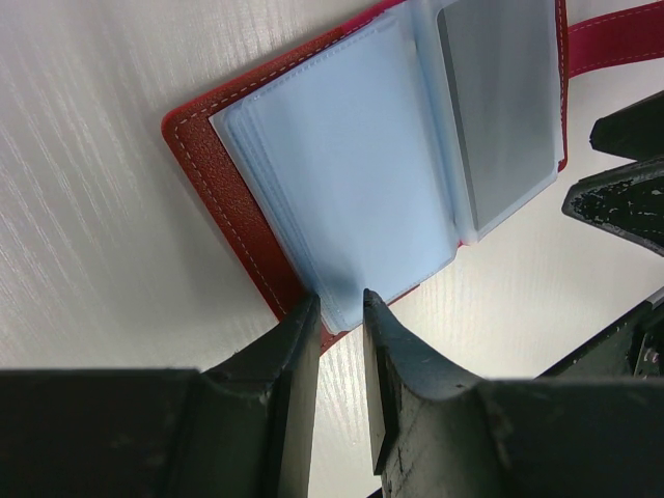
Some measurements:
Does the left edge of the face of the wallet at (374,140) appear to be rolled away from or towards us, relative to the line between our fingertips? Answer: Towards
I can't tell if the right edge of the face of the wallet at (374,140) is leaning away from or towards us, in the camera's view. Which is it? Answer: Away
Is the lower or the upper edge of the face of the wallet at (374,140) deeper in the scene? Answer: The lower edge
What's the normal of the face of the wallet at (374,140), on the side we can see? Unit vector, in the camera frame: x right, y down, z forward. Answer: x=0.45, y=0.37, z=-0.81
